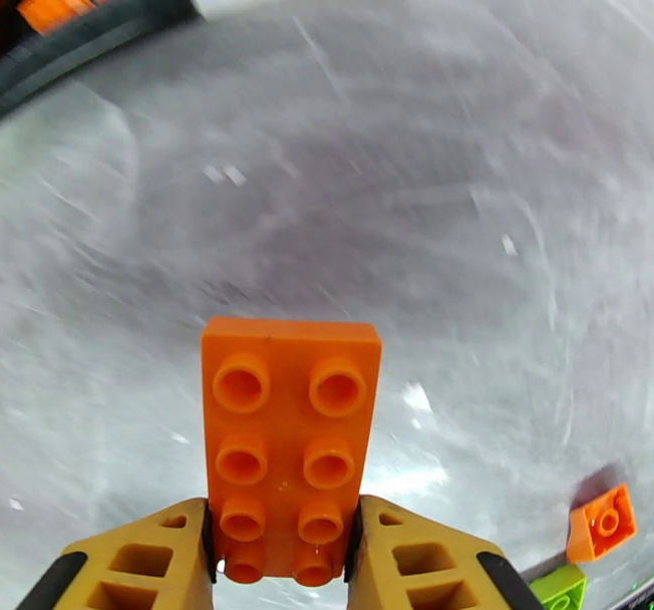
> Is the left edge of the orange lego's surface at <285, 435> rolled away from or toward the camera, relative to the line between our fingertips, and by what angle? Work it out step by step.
Normal (right, down, forward): [0.09, 0.18, -0.98]
Line between the fingertips: [0.99, -0.01, 0.12]
Result: Away by 1 degree
